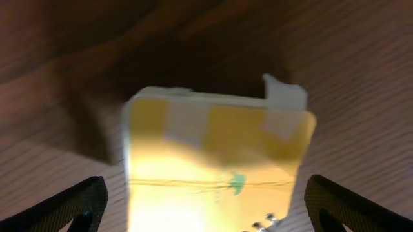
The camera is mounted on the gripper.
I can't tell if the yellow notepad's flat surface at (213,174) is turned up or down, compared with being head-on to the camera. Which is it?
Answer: Down
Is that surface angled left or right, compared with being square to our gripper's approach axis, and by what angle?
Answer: Right by 3 degrees
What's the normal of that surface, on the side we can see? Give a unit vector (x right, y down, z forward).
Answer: [0.05, 0.33, -0.94]
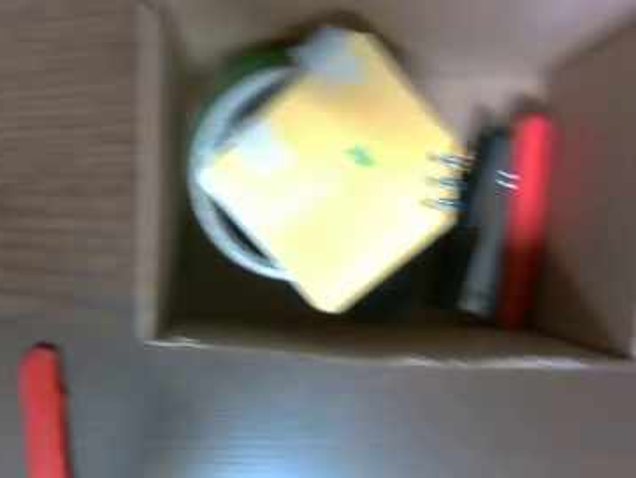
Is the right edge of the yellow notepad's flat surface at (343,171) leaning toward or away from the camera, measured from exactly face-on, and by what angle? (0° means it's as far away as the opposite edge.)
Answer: Away from the camera by 7 degrees
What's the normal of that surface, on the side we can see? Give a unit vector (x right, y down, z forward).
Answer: [0.09, -0.04, -1.00]
